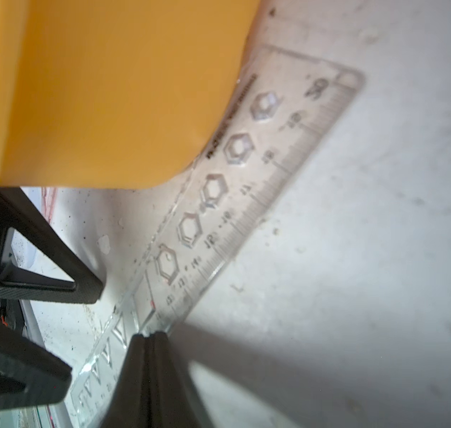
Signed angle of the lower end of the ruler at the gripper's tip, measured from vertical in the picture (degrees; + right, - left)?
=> -36
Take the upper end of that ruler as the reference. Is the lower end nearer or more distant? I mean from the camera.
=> more distant
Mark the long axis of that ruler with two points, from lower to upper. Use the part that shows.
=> column 67, row 411 and column 325, row 55
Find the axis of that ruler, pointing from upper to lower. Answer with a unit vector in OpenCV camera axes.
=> (-0.57, 0.73, 0.36)
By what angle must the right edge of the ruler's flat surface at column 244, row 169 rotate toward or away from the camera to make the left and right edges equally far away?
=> turn it away from the camera by 33 degrees
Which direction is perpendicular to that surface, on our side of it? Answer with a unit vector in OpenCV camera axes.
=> (-0.60, -0.03, -0.80)
